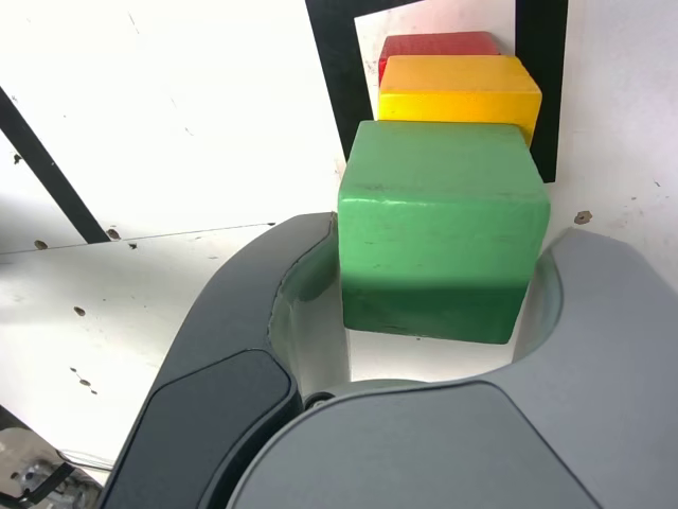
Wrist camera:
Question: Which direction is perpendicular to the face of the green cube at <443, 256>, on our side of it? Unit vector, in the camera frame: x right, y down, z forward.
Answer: x=-0.17, y=0.59, z=-0.79

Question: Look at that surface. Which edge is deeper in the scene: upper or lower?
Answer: lower

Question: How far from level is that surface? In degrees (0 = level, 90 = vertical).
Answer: 2 degrees

